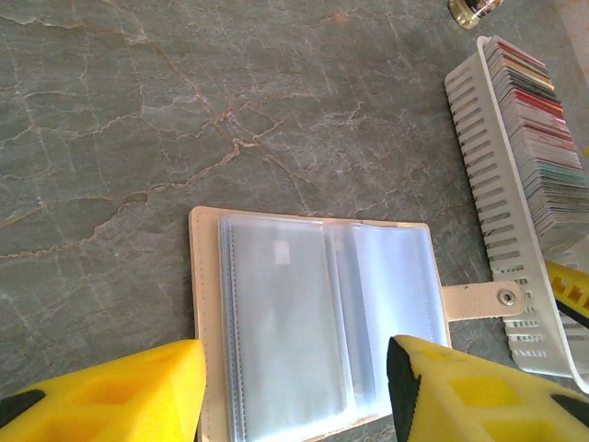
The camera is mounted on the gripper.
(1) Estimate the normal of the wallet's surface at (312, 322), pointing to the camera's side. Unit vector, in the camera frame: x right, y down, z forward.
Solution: (0.56, -0.27, -0.79)
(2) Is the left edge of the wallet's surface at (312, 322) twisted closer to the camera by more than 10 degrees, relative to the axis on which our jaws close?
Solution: Yes.
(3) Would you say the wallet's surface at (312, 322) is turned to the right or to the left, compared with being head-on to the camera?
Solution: Right.
